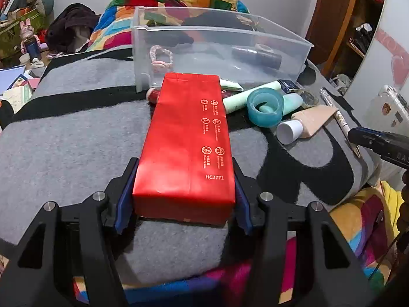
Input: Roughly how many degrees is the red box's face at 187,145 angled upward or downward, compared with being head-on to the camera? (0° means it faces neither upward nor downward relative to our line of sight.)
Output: 39° up
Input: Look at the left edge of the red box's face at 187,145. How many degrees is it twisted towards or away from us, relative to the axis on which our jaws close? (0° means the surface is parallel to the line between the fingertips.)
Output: 2° towards
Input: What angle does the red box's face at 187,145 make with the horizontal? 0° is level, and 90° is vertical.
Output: 1°
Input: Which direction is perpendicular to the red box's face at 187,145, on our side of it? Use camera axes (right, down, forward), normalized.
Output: x=0.14, y=-0.59, z=-0.80
